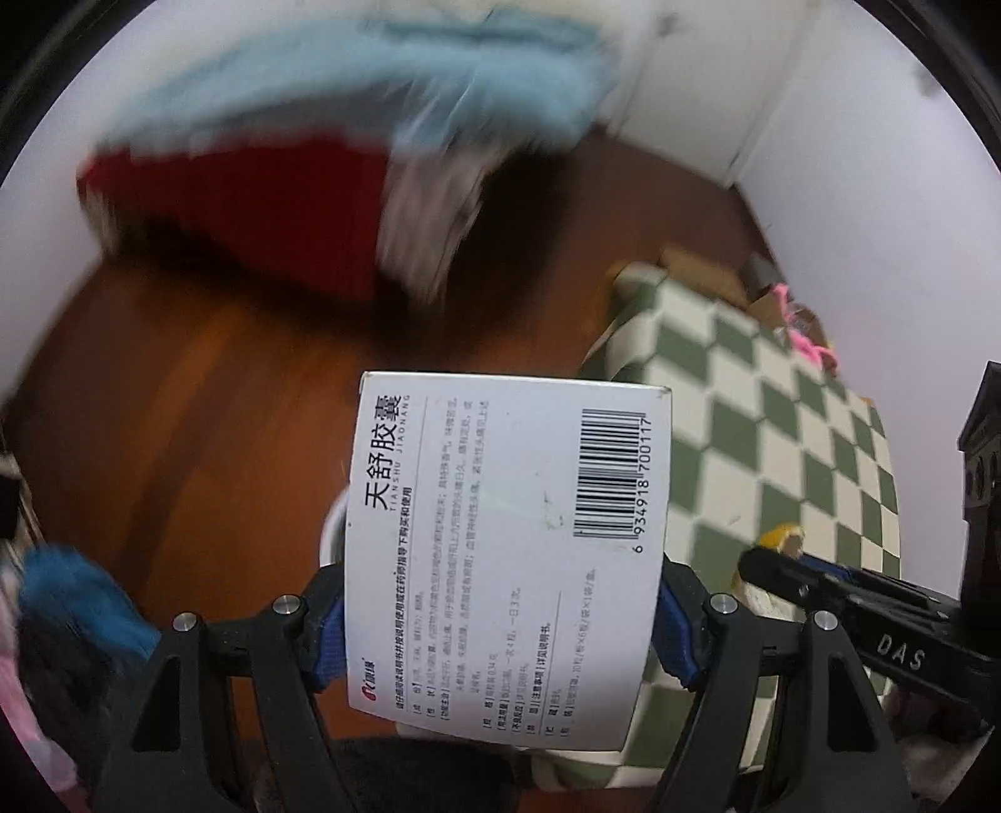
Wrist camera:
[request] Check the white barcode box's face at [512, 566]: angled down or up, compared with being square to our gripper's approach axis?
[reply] Up.
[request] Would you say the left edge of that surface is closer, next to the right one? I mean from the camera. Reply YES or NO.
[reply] NO
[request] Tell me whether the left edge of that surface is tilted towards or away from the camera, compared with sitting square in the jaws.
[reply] Away from the camera.
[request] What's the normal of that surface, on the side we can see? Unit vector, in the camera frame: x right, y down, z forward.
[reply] x=-0.18, y=-0.23, z=-0.96
